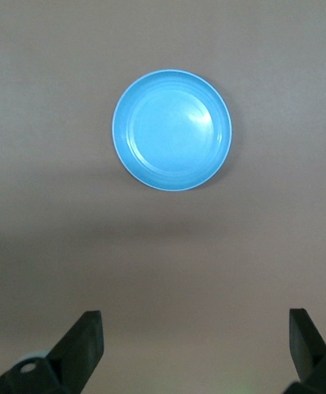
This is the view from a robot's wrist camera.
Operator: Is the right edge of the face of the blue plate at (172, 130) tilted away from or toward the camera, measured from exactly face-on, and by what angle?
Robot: toward by 9°
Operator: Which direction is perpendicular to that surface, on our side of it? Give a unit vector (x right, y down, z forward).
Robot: [-0.19, 0.19, -0.96]
